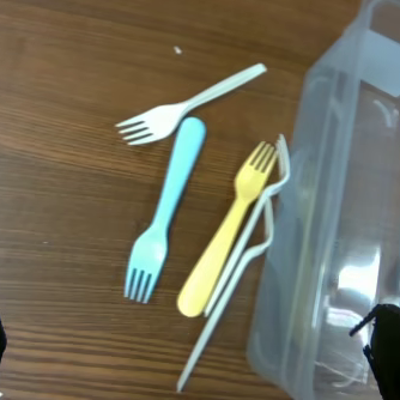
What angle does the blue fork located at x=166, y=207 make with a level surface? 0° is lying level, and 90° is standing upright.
1 degree
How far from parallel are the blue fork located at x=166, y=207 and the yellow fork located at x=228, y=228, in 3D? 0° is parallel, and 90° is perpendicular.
10 degrees
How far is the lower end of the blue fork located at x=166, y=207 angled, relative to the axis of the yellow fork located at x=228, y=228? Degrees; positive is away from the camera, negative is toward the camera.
3
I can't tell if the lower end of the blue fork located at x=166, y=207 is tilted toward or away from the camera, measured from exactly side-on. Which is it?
Toward
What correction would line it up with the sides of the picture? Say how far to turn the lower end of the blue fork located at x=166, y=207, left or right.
Turn it 20 degrees right
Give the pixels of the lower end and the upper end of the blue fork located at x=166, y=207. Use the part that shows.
x=132, y=299 and x=198, y=119
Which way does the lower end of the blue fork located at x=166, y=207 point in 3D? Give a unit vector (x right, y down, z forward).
[-0.31, 0.91, -0.29]
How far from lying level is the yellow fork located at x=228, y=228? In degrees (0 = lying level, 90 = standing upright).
1 degree
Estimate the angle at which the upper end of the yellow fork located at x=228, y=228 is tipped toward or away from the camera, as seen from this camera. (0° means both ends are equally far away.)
20 degrees away
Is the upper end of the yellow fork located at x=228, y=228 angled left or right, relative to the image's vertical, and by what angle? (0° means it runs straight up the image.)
26 degrees right
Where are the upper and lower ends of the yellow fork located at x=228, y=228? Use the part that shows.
x=269, y=144 and x=185, y=315
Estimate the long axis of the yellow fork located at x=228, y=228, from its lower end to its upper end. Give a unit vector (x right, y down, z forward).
[0.45, -0.82, 0.35]
